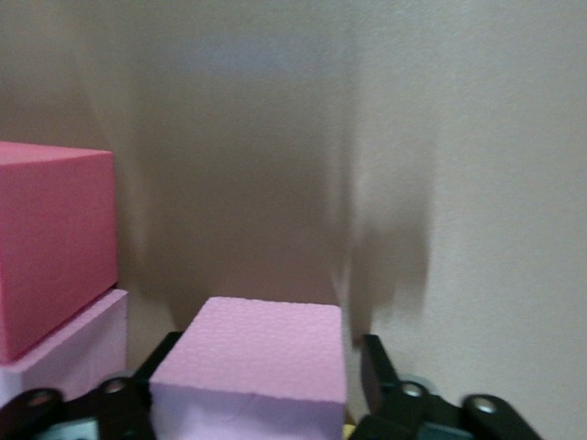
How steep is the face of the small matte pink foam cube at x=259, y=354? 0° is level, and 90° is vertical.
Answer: 88 deg.
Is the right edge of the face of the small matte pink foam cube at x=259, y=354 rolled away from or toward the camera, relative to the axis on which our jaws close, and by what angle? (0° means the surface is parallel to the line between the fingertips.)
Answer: Away by 2 deg.
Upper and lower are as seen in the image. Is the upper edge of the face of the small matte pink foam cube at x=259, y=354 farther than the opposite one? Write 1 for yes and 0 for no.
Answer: 1
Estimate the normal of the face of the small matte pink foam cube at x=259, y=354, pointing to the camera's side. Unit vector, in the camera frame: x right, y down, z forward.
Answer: [0.02, -0.96, -0.27]
